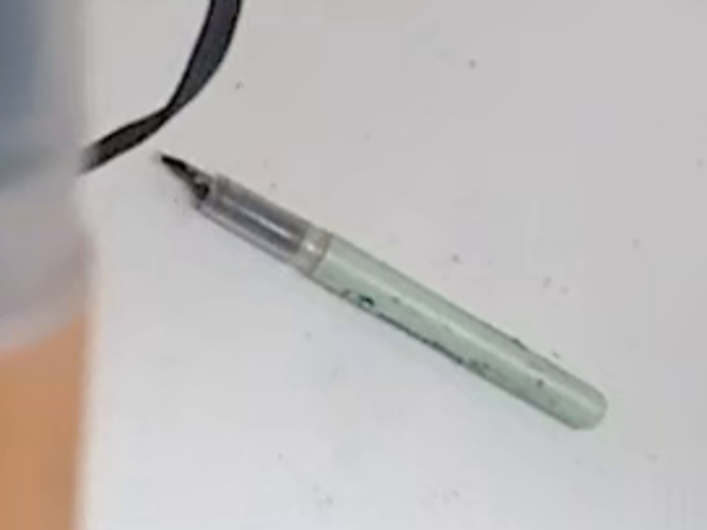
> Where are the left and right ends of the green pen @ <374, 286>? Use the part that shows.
<162, 166> and <603, 415>
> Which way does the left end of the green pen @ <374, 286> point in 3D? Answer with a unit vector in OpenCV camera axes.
x=-0.86, y=-0.46, z=-0.20
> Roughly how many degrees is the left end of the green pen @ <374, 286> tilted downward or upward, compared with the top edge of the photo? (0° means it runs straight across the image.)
30° upward
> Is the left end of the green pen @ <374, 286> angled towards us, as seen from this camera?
yes
